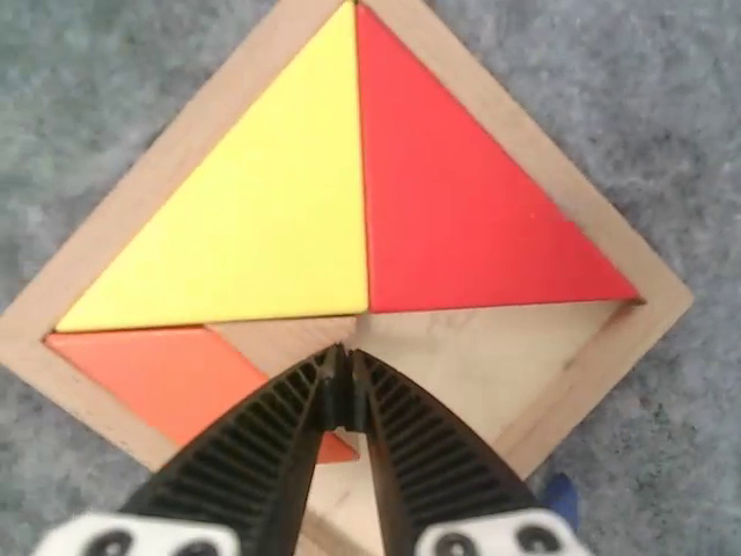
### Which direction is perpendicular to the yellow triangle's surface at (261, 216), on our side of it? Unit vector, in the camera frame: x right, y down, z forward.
x=0.10, y=0.15, z=-0.98

